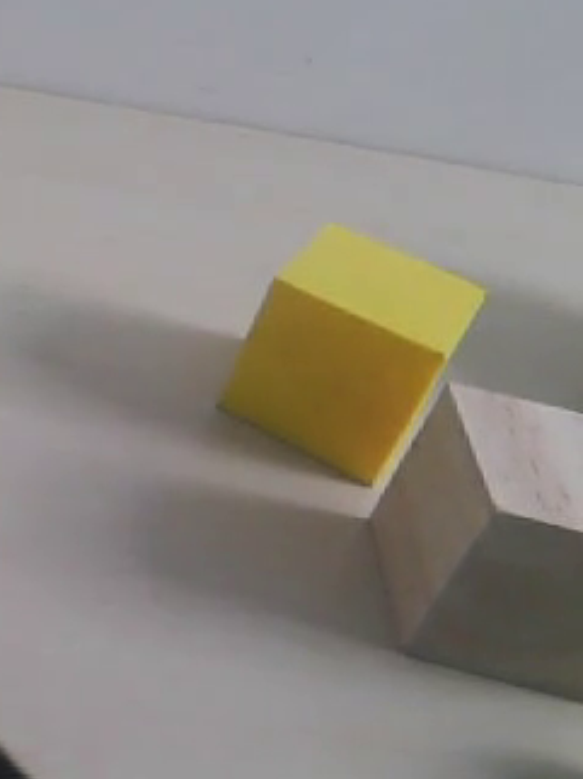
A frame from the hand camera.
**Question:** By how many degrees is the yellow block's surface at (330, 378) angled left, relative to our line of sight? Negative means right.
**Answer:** 19

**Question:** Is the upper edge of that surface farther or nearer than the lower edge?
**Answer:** nearer

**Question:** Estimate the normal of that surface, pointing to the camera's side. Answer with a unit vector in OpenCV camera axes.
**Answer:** [-0.33, 0.42, -0.84]

